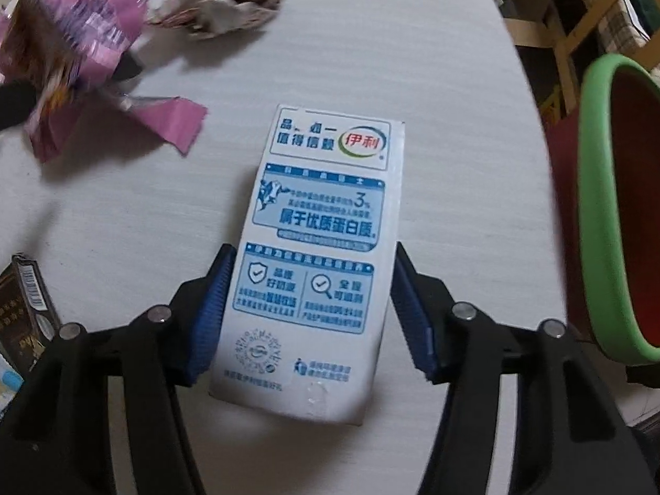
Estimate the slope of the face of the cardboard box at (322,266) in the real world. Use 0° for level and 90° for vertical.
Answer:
3 degrees
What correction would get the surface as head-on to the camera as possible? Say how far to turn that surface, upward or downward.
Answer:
turn it down by 2 degrees
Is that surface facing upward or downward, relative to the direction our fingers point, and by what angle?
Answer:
up by 34 degrees
